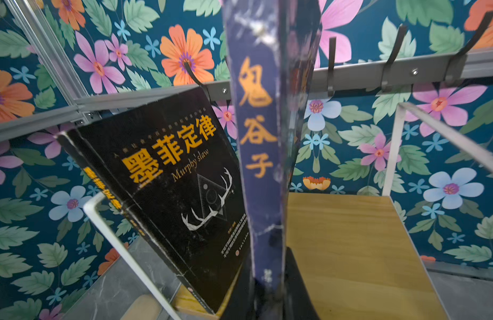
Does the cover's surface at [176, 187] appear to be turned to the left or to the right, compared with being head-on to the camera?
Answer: To the right
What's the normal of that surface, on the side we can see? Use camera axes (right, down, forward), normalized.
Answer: [0.77, -0.18, -0.62]
